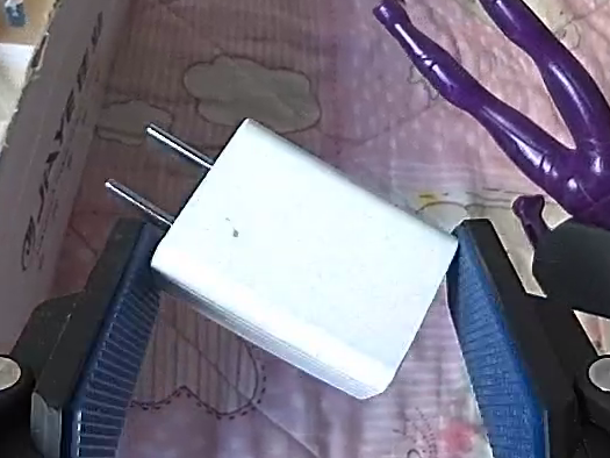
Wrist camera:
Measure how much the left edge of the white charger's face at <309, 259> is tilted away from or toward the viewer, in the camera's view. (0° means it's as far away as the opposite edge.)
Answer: toward the viewer by 7°
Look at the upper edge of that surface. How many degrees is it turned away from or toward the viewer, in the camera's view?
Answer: away from the viewer by 12°
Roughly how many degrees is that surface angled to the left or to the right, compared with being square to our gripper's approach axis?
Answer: to the right by 8°
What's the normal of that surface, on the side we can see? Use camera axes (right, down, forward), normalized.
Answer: (0.12, -0.25, -0.96)
